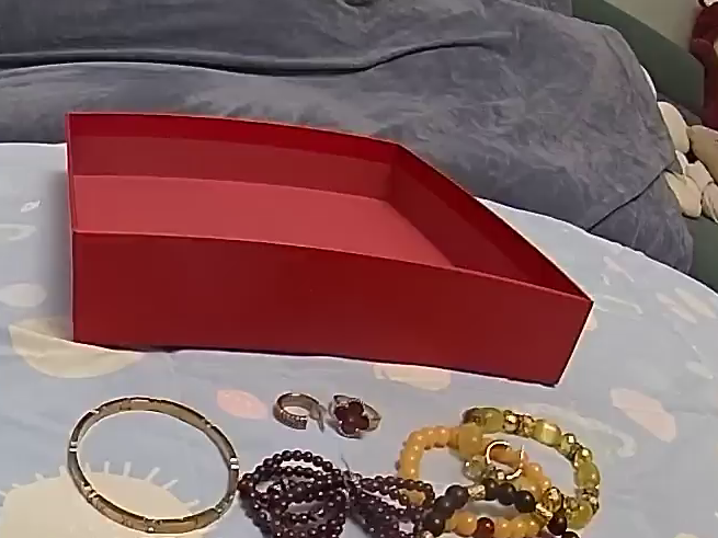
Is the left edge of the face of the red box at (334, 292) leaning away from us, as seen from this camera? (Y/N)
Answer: N
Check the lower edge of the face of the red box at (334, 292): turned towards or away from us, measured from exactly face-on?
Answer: Away
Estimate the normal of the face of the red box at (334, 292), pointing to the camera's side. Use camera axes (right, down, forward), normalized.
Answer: [0.29, 0.42, -0.86]
